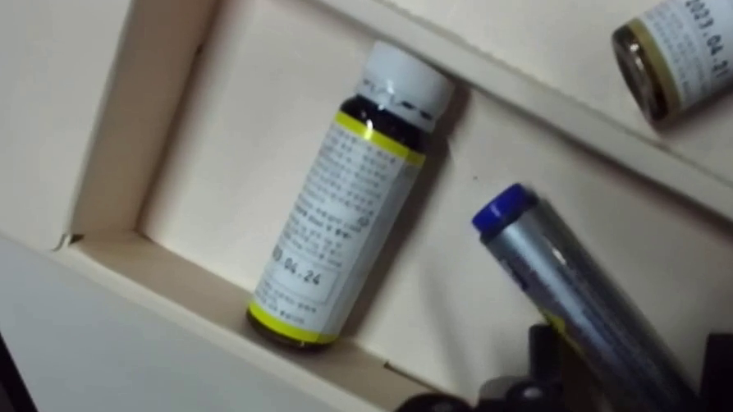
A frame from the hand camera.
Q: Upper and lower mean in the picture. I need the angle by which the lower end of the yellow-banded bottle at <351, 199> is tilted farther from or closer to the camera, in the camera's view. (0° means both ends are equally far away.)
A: Farther by 8°
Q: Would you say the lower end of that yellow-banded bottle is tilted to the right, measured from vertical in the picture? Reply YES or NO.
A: NO
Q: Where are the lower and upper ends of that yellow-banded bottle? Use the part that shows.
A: <285, 340> and <418, 57>
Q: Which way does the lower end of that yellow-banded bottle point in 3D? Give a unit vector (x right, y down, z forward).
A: x=-0.43, y=0.90, z=0.12
